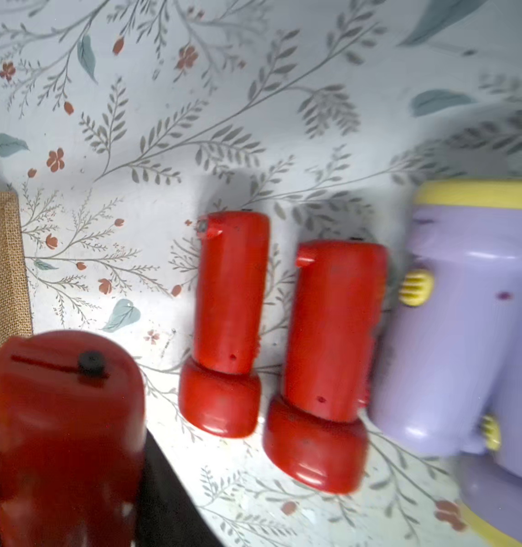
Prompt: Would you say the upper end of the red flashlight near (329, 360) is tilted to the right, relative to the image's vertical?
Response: yes

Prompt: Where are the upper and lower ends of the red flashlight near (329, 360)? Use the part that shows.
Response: (346, 241) and (311, 486)

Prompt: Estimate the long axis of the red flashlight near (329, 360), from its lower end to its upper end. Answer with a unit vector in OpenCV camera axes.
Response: x=0.11, y=-0.99, z=-0.05

